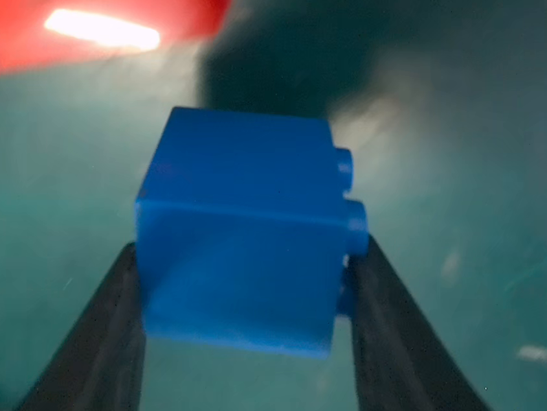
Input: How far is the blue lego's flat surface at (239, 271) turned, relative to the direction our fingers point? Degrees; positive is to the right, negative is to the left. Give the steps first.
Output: Normal (right, down, forward): [0.03, 0.59, -0.81]
Fingers: [-0.07, -0.75, 0.65]
Result: -3
